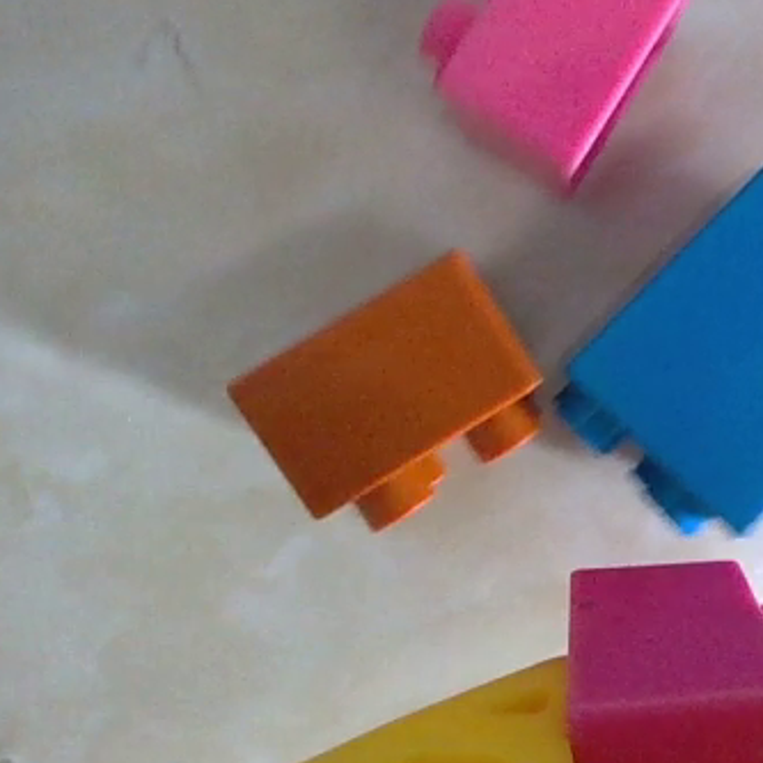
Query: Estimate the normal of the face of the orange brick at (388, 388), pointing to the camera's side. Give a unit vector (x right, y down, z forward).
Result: x=-0.15, y=0.05, z=-0.99
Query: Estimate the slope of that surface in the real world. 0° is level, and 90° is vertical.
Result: 1 degree
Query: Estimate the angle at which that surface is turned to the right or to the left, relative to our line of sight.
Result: Left by 8 degrees
